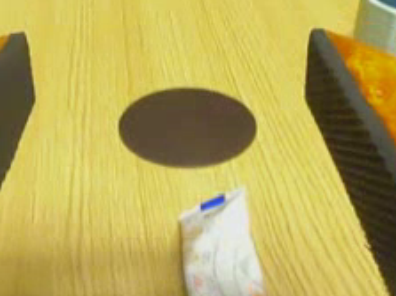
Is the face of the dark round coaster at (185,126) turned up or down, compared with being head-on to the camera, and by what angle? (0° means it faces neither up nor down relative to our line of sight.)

up by 43°

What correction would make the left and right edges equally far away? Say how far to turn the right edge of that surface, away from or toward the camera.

turn it away from the camera by 2°

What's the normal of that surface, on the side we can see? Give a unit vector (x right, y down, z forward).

(-0.02, -0.66, -0.75)

